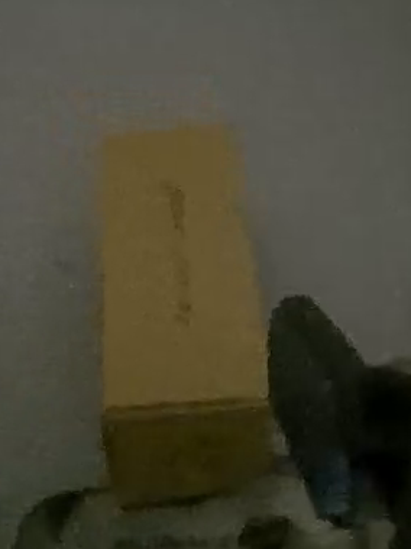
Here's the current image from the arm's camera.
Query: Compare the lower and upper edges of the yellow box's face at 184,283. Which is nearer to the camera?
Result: the lower edge
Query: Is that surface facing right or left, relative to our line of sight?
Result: left
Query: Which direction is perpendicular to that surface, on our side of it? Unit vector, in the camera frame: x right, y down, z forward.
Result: x=-0.13, y=-0.59, z=-0.80
